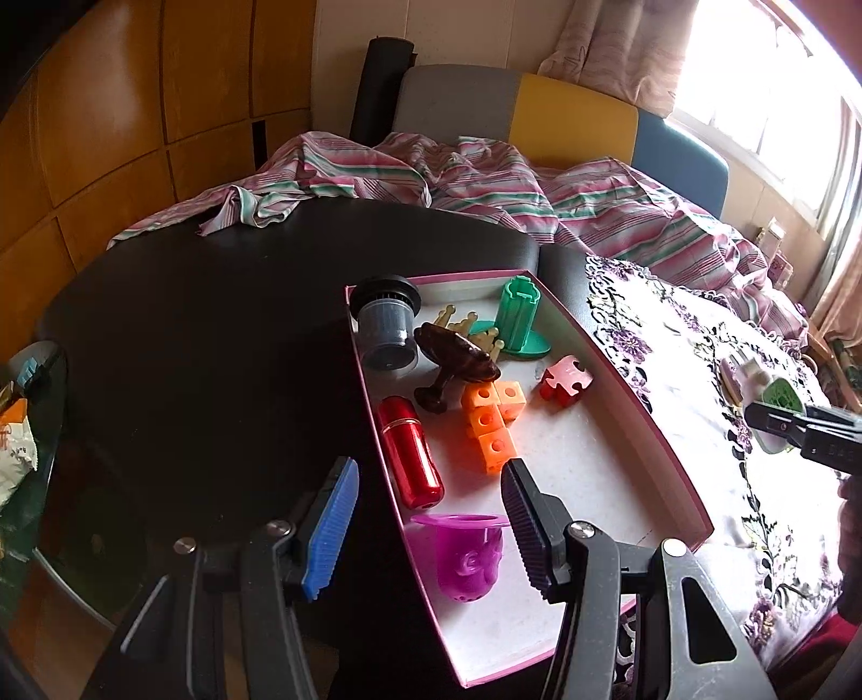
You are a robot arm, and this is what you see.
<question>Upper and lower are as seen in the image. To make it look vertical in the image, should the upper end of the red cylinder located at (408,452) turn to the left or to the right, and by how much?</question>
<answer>turn it right by 17°</answer>
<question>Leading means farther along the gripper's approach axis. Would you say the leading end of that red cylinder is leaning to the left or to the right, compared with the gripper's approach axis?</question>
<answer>left</answer>
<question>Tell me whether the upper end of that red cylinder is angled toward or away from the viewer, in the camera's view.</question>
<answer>away</answer>
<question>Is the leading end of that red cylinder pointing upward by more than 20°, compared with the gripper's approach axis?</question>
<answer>yes</answer>
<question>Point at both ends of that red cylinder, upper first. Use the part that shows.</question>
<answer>(392,395) and (426,508)</answer>
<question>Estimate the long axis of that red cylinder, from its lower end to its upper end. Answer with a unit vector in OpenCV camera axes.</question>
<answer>[-0.30, -0.72, 0.63]</answer>
